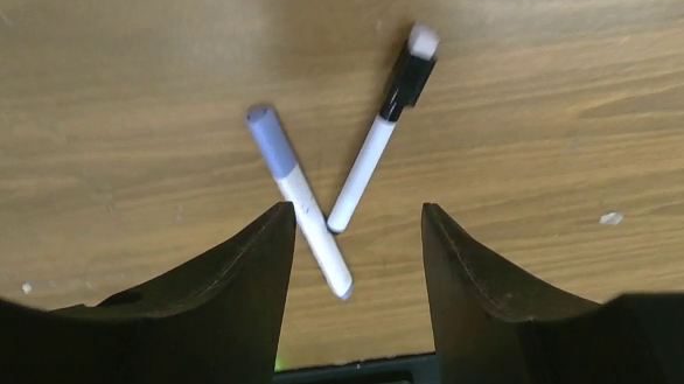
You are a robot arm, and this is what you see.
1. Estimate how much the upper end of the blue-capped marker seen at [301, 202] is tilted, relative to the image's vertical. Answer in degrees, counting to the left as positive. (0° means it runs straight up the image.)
27
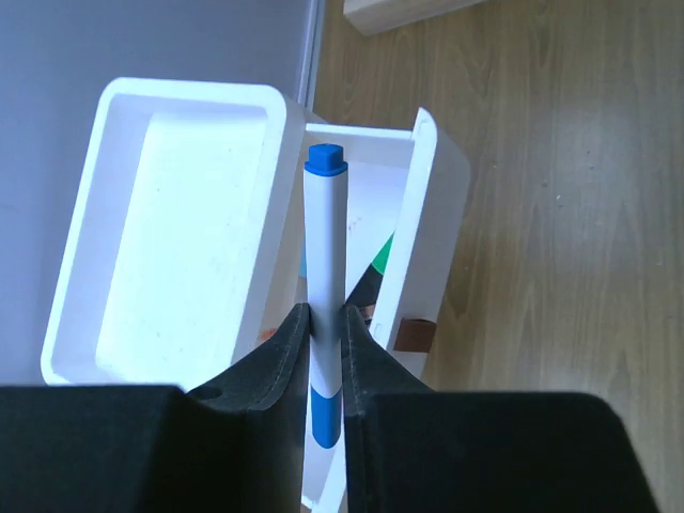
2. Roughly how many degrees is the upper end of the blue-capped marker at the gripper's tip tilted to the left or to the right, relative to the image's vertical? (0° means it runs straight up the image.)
0 degrees
